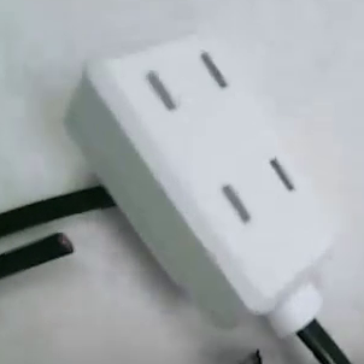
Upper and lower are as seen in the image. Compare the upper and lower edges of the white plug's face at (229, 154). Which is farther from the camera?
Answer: the upper edge
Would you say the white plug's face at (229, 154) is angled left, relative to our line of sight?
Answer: no
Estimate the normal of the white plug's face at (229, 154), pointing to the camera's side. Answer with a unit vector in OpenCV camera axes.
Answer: (0.41, -0.45, -0.79)
